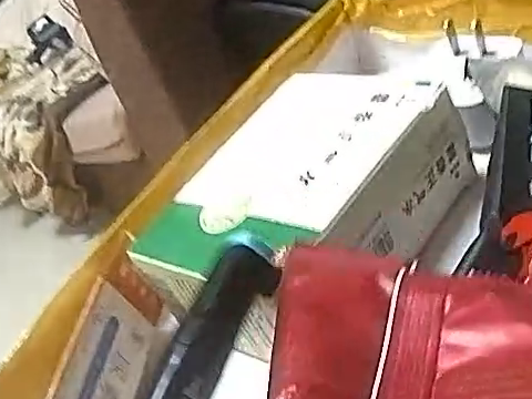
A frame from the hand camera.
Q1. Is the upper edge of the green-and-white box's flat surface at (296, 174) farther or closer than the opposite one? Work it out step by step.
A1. Normal (right, down, forward): [-0.40, -0.73, -0.56]
Result: Farther

